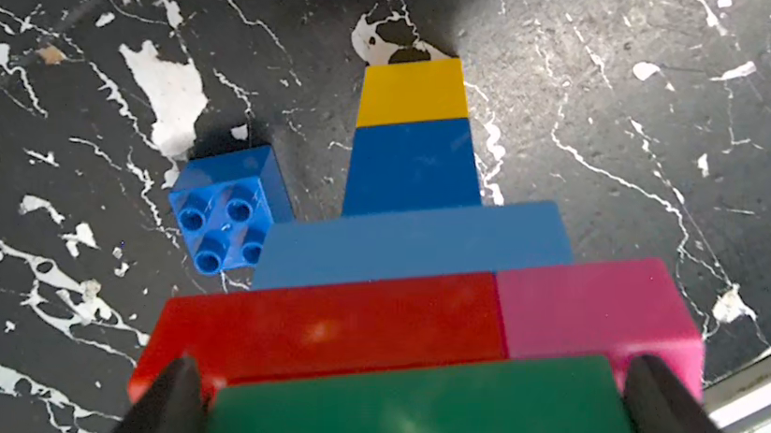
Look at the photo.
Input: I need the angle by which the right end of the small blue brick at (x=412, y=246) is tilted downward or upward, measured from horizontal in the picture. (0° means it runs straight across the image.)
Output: Upward by 6 degrees
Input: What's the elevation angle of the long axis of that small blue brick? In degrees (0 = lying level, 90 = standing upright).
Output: 6 degrees
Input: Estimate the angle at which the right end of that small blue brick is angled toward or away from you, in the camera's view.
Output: Away from me by 3 degrees
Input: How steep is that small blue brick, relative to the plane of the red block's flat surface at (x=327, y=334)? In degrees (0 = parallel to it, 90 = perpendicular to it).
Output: 1 degree
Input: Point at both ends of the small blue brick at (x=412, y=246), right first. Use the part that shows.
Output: (x=569, y=230) and (x=252, y=261)
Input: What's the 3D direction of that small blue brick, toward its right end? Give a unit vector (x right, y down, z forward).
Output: [1.00, -0.08, 0.02]
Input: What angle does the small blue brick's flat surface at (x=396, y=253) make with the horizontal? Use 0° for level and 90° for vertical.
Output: 88 degrees
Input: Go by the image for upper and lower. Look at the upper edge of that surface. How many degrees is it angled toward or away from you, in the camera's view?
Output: Away from me by 53 degrees
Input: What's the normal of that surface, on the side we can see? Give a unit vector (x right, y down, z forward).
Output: [-0.05, -0.83, -0.56]
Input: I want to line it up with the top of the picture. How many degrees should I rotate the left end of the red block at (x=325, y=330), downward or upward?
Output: Turn it upward by 4 degrees
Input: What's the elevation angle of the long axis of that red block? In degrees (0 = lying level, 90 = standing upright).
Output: 3 degrees
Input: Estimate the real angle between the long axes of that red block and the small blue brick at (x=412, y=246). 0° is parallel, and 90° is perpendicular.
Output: 3 degrees
